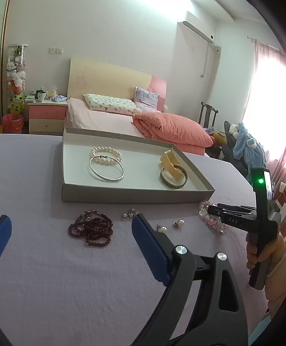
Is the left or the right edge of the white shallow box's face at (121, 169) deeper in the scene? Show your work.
Normal (right, down, forward): x=0.36, y=-0.78, z=-0.51
Result: Right.
